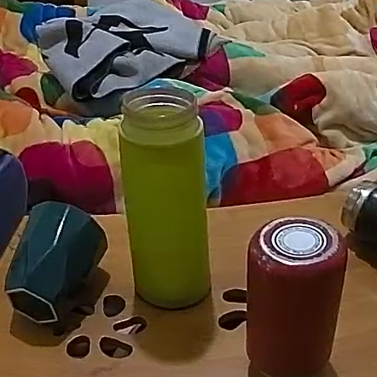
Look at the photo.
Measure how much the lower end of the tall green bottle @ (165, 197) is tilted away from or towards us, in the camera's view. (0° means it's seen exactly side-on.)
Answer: 34° away from us
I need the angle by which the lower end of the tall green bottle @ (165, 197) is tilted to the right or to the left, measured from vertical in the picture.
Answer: 5° to the right
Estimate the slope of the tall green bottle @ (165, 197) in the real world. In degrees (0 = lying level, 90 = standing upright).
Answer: 87°
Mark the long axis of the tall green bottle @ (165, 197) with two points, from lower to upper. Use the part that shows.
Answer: (177, 308) and (157, 84)
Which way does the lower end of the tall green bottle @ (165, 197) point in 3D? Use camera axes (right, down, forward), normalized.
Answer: [0.05, 0.85, 0.52]
